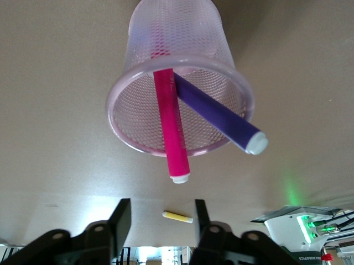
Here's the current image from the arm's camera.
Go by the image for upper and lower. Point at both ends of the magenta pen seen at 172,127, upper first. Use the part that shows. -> 163,70 and 181,183
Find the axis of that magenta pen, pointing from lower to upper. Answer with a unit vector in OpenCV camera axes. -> x=-0.15, y=-0.99, z=0.05
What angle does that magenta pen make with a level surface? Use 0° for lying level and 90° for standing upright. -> 56 deg
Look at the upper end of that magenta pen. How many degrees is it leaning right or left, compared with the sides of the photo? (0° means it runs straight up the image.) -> 9 deg left
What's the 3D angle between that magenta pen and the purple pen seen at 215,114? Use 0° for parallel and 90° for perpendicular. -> 51 deg
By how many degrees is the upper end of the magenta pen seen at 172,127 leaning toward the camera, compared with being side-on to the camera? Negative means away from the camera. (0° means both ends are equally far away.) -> -5
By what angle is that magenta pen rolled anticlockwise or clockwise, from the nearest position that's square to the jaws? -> 8 deg anticlockwise
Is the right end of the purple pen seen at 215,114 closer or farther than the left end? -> Closer
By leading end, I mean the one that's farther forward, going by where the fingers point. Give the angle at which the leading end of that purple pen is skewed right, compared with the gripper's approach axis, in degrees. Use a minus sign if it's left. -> -33
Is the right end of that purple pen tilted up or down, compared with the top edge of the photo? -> Down
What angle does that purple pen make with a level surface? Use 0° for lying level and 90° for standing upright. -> 58 deg
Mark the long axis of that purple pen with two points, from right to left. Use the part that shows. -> 263,150 and 169,80
